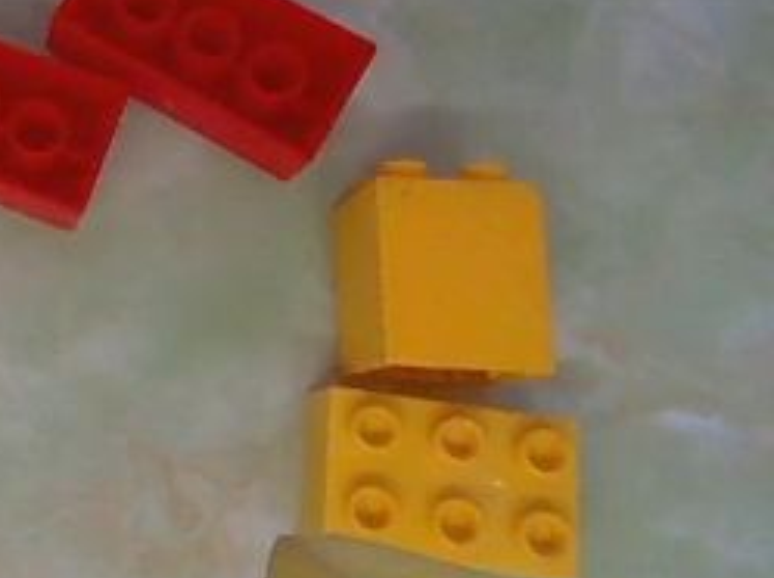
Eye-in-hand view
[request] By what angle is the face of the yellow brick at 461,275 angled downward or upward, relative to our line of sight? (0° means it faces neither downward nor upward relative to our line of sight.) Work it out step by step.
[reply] Normal (right, down, forward): x=0.31, y=-0.15, z=-0.94
Result: up by 10°
